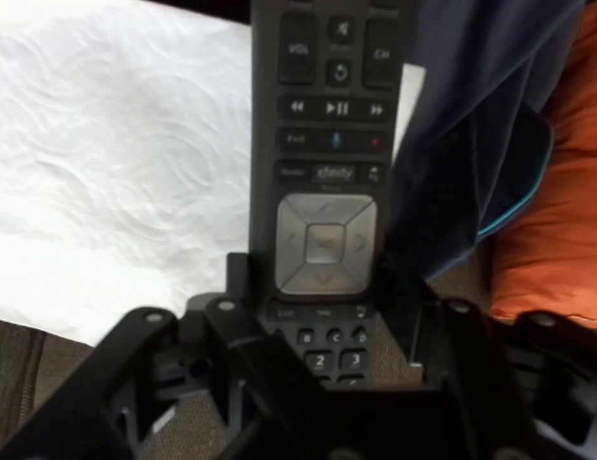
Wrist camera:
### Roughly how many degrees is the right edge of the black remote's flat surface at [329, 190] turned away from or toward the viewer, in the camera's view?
away by 18 degrees

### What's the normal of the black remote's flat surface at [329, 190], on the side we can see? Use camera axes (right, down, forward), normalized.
x=0.25, y=0.19, z=-0.95

